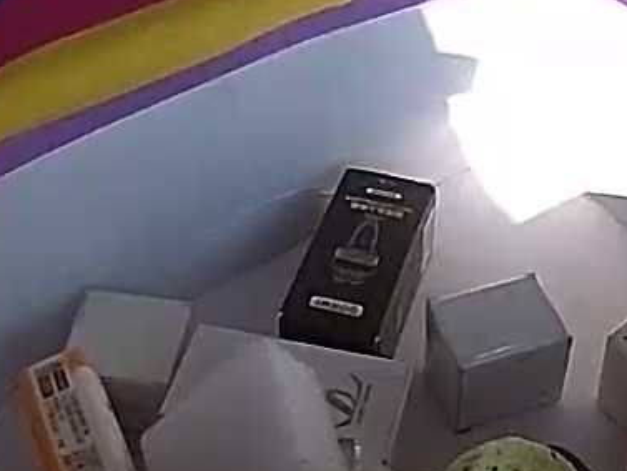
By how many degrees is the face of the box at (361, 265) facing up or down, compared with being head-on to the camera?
up by 41 degrees

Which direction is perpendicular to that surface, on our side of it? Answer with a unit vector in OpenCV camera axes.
[-0.04, -0.68, -0.73]

